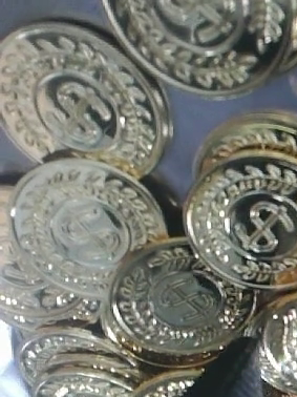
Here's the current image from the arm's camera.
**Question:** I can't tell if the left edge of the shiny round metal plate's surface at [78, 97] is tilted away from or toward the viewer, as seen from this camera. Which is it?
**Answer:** Away from the viewer

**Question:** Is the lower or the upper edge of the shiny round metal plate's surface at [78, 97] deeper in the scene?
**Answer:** The lower edge

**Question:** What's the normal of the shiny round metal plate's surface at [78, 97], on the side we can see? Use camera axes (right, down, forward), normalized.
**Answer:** [-0.29, 0.52, -0.80]

